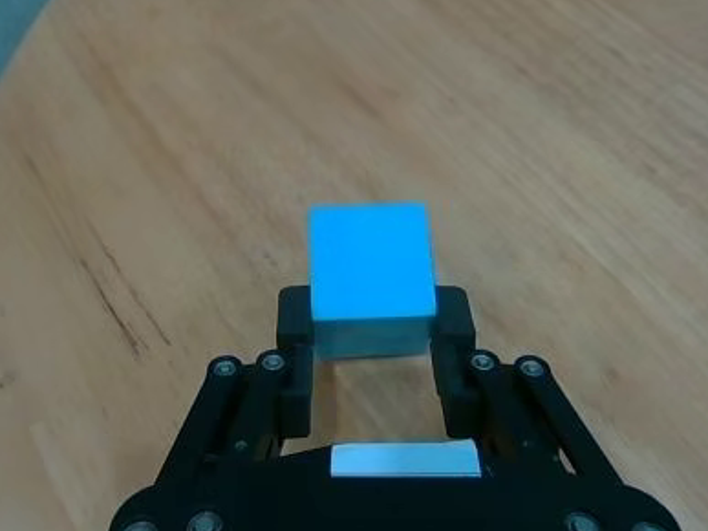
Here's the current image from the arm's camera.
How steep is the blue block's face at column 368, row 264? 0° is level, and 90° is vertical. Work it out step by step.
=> Normal (right, down, forward): x=-0.03, y=-0.49, z=-0.87
Up: x=-0.12, y=-0.38, z=-0.92
Result: 8°
